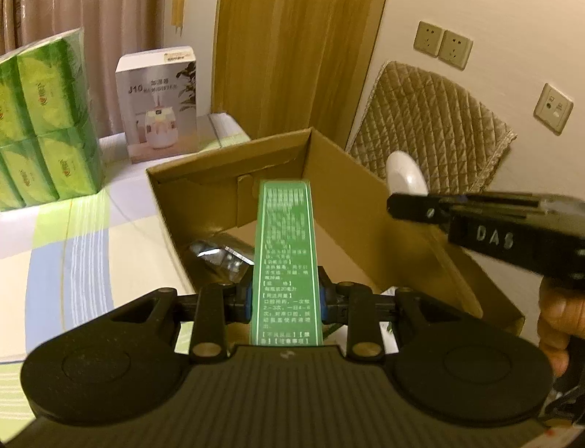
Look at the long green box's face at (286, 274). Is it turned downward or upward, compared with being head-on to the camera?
Up
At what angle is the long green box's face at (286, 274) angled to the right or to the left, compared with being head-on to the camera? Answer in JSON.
{"direction": "right", "degrees": 1}
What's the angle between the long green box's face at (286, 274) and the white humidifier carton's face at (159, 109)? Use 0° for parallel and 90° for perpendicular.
85°
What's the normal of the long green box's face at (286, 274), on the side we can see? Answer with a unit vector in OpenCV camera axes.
(0.03, -0.56, -0.83)
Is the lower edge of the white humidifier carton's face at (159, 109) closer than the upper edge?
No
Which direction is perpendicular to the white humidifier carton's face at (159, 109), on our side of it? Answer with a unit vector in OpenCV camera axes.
(0.42, 0.70, -0.58)
